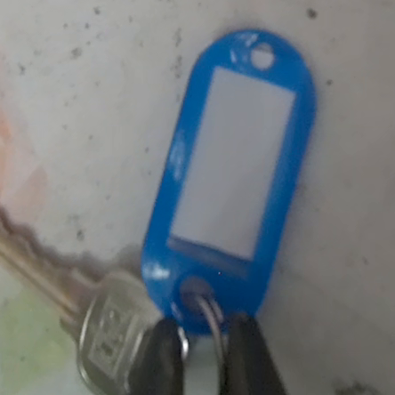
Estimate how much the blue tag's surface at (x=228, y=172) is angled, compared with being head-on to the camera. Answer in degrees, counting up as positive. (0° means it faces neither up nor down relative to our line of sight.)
-12

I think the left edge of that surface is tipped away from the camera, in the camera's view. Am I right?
yes

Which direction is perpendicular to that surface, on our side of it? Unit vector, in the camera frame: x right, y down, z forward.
[-0.29, 0.23, -0.93]

